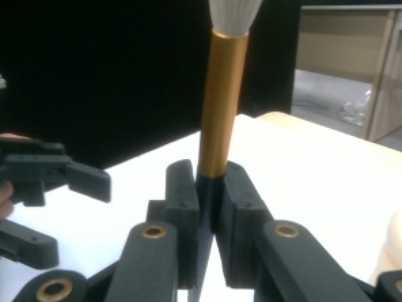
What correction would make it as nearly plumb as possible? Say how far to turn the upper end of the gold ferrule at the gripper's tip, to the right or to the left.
Turn it 11° left.
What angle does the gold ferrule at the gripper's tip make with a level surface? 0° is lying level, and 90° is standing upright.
79°.
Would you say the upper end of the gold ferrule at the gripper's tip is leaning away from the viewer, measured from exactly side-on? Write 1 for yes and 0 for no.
0
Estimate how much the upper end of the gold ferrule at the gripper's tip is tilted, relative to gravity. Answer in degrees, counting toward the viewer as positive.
-1
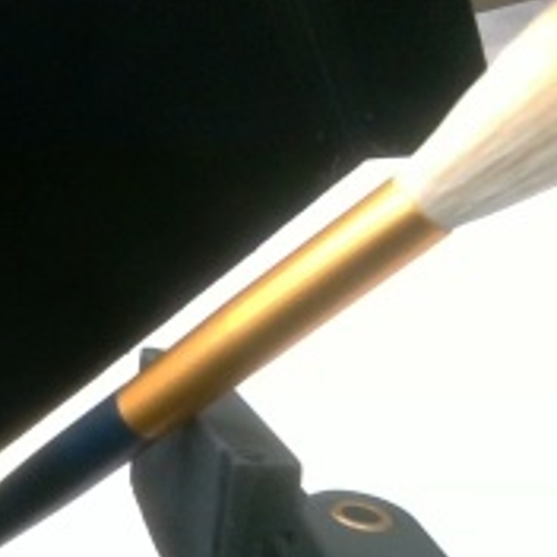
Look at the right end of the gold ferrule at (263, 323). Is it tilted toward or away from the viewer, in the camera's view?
Toward.
